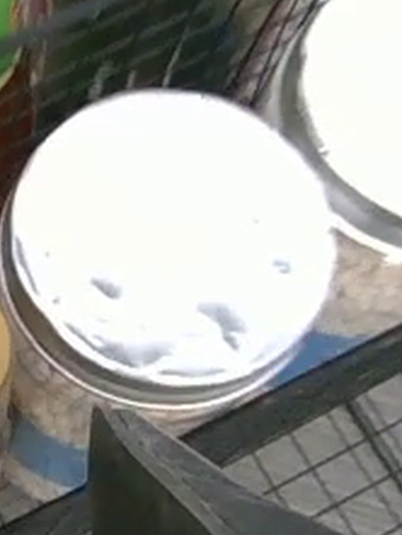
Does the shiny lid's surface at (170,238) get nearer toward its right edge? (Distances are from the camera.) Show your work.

Normal (right, down, forward): (0.23, -0.33, -0.92)
Result: no

